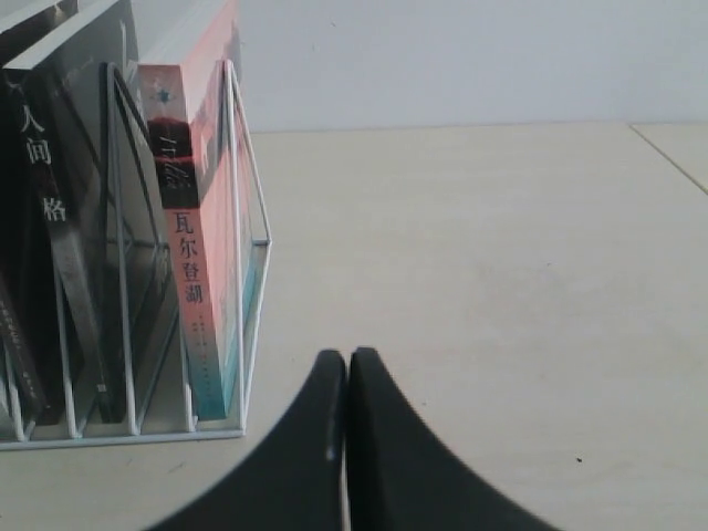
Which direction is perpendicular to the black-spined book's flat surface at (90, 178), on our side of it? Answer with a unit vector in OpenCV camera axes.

x=0.99, y=0.02, z=0.10

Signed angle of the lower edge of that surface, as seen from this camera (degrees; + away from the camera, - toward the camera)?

2

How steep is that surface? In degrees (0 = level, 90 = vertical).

85°

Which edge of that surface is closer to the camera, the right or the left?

left

